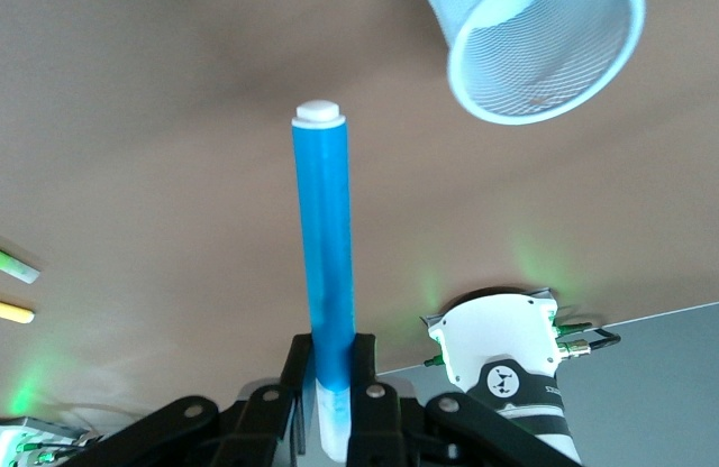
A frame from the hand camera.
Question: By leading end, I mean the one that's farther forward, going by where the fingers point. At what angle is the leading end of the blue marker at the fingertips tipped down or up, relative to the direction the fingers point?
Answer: 74° down

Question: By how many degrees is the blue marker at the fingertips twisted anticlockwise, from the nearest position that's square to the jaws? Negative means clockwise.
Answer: 0

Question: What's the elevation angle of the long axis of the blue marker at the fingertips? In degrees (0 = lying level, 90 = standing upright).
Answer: 28°

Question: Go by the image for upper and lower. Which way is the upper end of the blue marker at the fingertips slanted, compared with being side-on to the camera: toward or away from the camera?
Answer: toward the camera

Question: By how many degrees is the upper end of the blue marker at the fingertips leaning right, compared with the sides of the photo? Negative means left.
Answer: -3

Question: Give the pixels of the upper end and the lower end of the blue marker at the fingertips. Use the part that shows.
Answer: (320, 100) and (337, 462)

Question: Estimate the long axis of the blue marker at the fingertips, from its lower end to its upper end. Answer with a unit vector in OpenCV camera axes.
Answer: x=-0.01, y=-0.89, z=-0.45

